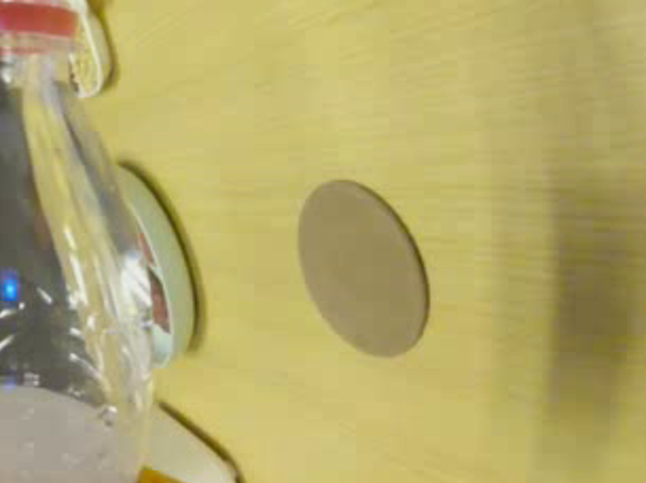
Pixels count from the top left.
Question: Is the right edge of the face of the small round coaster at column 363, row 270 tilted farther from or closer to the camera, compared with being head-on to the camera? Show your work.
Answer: Normal (right, down, forward): (-0.77, 0.31, -0.56)
Result: Closer.

